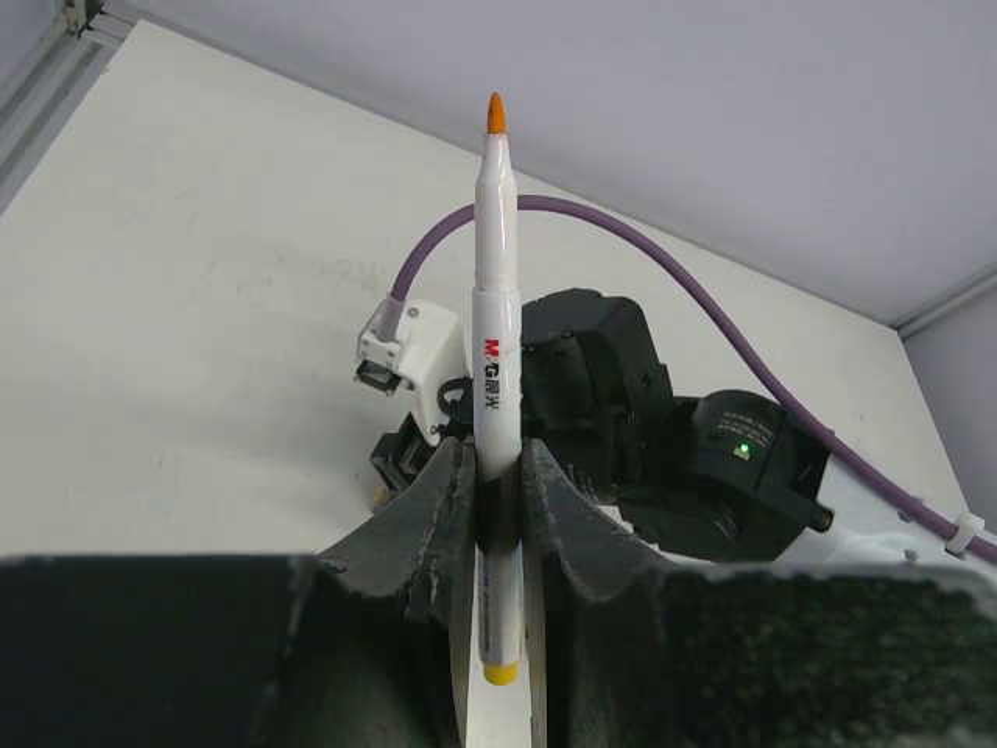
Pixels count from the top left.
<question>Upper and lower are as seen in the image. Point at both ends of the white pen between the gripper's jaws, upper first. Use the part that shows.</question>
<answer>495,94 and 498,684</answer>
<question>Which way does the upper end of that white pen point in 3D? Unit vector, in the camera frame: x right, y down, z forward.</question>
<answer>x=0.00, y=-0.98, z=-0.21</answer>
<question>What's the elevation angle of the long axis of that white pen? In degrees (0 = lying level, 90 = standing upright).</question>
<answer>39 degrees</answer>
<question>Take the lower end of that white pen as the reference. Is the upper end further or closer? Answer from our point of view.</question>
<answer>Closer</answer>
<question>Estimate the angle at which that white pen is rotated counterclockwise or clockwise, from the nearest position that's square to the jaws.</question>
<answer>0 degrees</answer>
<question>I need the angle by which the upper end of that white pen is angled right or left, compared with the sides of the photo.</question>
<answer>0 degrees</answer>
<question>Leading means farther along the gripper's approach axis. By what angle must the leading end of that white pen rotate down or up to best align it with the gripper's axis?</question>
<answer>Turn it down by 52 degrees</answer>
